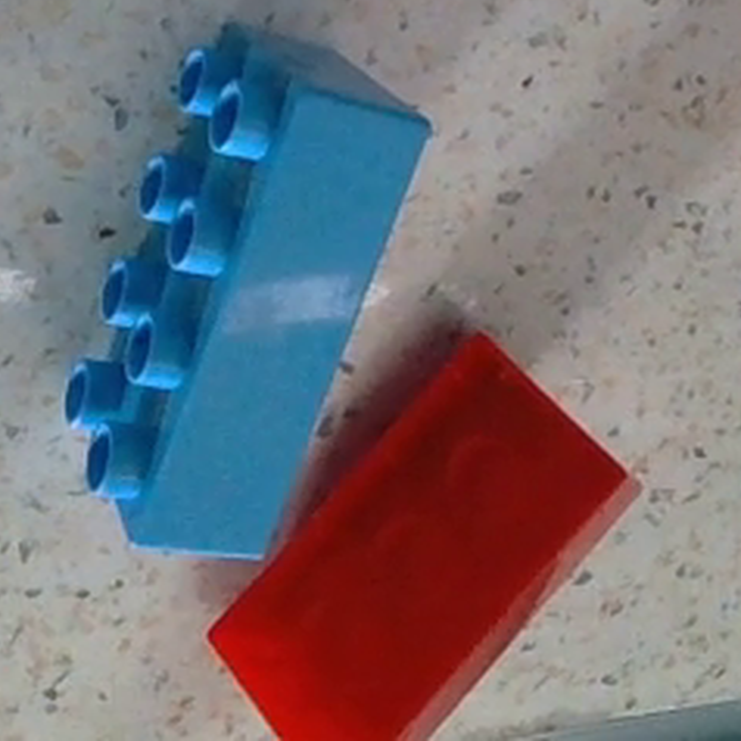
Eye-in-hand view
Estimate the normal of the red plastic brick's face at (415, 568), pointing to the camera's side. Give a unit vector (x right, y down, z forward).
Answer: [-0.37, -0.23, -0.90]
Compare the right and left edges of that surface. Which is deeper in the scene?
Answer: Left
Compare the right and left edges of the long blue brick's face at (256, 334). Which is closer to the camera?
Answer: Left
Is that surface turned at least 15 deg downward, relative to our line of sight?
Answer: Yes
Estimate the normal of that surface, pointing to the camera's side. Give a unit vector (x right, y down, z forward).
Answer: [0.36, 0.48, -0.80]
